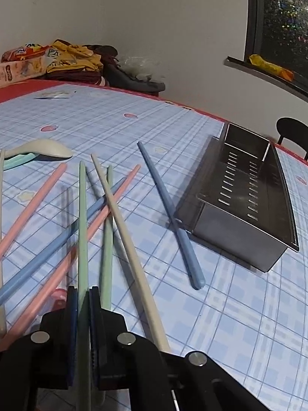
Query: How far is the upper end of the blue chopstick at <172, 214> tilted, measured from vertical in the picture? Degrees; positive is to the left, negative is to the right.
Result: 23
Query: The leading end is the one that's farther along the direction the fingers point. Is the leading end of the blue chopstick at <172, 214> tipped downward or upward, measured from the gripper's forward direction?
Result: Up.
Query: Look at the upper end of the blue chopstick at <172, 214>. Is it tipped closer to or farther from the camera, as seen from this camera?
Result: Farther.
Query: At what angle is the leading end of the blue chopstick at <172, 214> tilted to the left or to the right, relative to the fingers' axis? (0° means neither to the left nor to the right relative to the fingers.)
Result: Left by 1°.
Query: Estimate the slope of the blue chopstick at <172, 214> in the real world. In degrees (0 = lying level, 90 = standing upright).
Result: 1°.
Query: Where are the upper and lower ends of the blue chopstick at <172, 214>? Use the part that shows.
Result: <138, 141> and <200, 289>
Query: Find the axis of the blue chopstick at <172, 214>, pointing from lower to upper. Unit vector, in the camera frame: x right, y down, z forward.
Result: x=-0.23, y=-0.64, z=0.73
